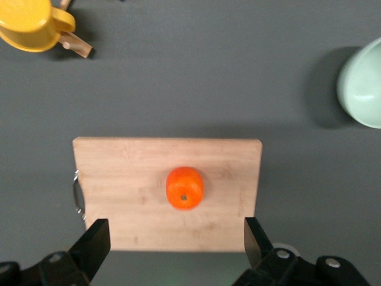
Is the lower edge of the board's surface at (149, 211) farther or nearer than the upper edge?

farther

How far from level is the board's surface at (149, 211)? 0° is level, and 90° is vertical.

0°

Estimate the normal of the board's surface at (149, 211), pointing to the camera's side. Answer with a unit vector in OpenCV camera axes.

(0.00, 0.31, -0.95)

